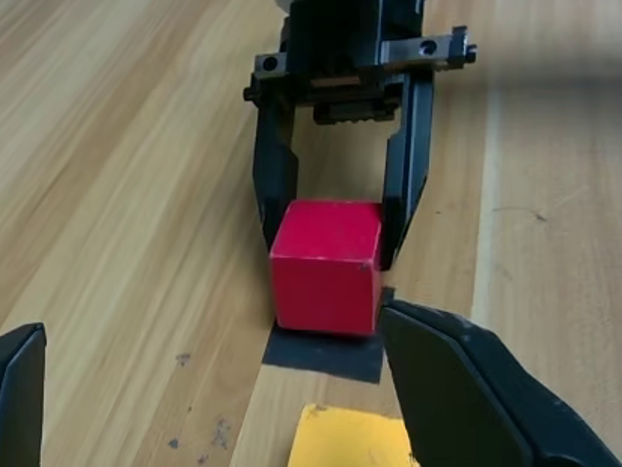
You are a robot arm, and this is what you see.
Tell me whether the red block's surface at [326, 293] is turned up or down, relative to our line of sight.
Down.

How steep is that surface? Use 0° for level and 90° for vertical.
80°.

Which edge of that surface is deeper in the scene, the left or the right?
Left.

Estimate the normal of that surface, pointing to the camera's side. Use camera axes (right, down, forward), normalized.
(-0.19, 0.55, -0.81)

